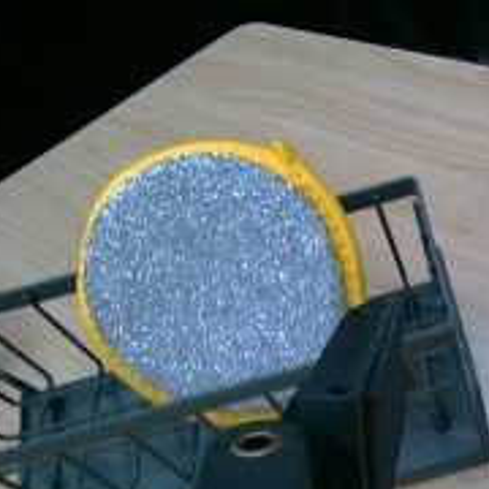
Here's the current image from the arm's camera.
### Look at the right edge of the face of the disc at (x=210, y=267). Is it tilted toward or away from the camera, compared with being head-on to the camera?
toward the camera

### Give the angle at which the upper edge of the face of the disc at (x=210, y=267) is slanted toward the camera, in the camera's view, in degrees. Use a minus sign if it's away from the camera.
4

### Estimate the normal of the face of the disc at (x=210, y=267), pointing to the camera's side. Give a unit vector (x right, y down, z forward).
[-0.32, 0.03, -0.95]

